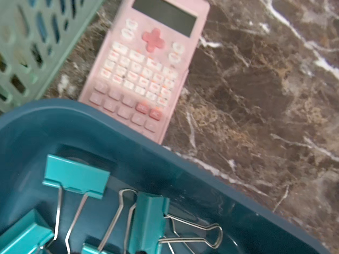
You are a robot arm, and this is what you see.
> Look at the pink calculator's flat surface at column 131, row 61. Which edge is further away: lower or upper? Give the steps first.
Normal (right, down, forward): [0.43, -0.23, -0.87]
Result: upper
